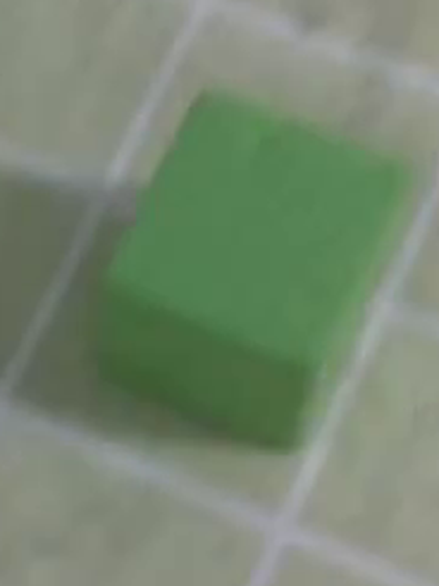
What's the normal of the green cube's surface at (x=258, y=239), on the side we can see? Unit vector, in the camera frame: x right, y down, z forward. (0.08, -0.40, -0.91)
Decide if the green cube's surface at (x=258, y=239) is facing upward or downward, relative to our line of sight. up
